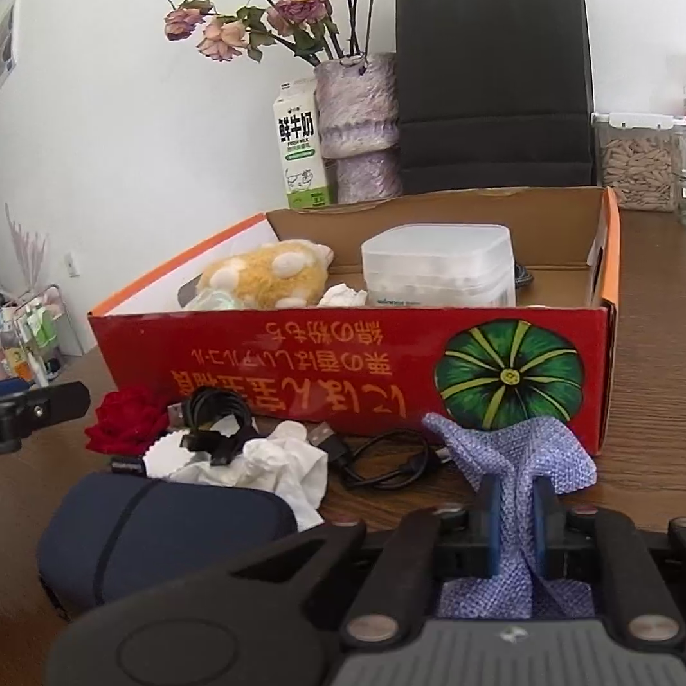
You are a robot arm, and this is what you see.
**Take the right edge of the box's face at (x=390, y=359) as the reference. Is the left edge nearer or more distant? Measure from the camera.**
more distant

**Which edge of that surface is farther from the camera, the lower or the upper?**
the lower edge

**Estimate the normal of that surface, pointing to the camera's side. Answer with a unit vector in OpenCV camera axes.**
x=-0.46, y=0.49, z=-0.74

